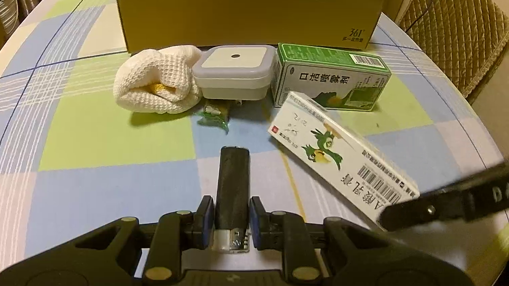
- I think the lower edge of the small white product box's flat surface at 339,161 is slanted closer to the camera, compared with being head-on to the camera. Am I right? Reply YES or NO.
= NO
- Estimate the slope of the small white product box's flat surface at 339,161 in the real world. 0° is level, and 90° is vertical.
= 55 deg
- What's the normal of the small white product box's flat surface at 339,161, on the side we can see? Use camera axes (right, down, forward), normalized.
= [-0.49, 0.09, -0.87]
